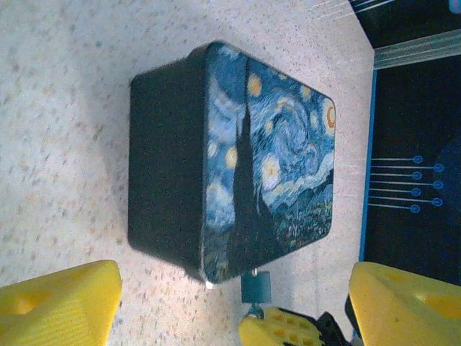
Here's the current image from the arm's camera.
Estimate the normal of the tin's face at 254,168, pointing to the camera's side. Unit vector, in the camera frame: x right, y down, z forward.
(0.76, 0.04, -0.65)

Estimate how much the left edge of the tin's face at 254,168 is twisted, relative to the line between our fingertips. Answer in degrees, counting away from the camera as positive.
-51

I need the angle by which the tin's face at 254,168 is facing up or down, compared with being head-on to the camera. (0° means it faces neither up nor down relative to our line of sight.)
down by 3 deg

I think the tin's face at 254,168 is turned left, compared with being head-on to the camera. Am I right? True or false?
false

